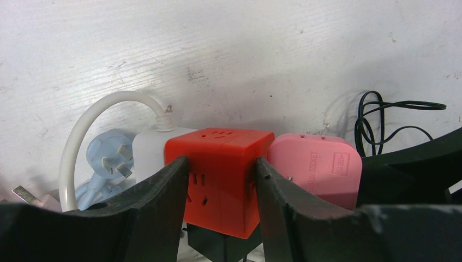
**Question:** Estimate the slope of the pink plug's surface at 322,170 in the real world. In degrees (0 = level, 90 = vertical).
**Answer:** 23°

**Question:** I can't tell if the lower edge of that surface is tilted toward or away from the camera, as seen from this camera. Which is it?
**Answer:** Away

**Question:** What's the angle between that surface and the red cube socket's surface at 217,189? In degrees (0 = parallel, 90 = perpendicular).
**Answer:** 18°

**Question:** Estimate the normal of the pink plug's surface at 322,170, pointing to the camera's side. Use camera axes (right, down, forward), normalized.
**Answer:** [-0.18, 0.18, -0.97]

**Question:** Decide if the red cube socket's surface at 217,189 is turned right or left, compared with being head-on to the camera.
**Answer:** Left

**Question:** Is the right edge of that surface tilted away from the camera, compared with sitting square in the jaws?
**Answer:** No

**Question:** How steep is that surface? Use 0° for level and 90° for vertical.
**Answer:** 40°

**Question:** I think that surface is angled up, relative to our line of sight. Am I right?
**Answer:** No

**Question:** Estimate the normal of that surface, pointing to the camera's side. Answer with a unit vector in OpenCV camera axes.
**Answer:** [-0.48, 0.16, -0.86]

